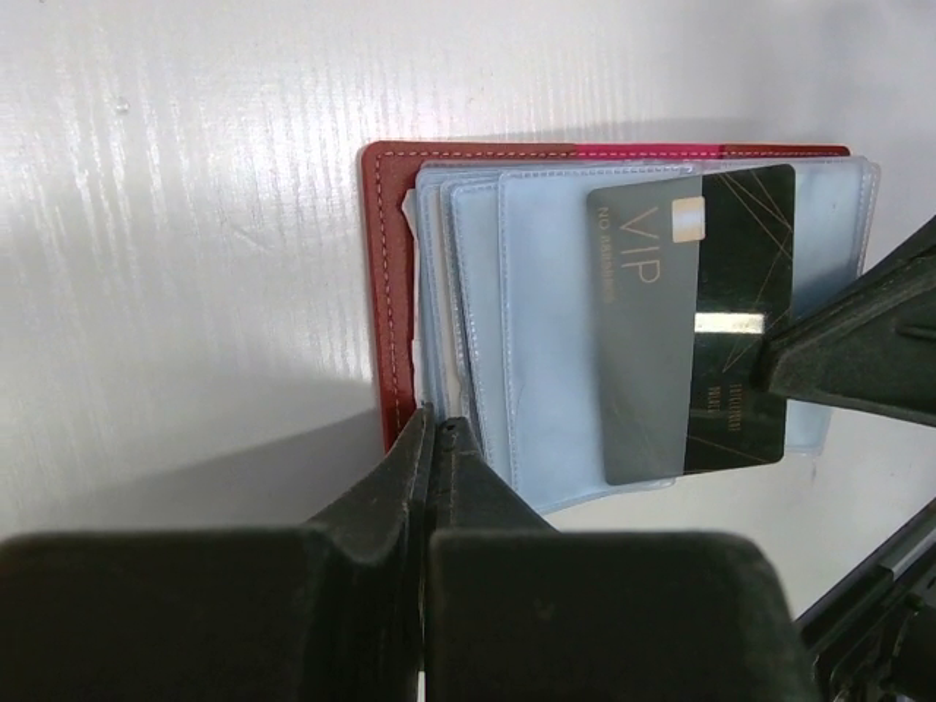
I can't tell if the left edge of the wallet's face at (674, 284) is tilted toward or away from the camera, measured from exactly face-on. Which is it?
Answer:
toward
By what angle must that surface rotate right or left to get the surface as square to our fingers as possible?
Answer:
turn it 9° left
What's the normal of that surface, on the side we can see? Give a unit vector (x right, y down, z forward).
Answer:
x=0.12, y=0.22, z=-0.97
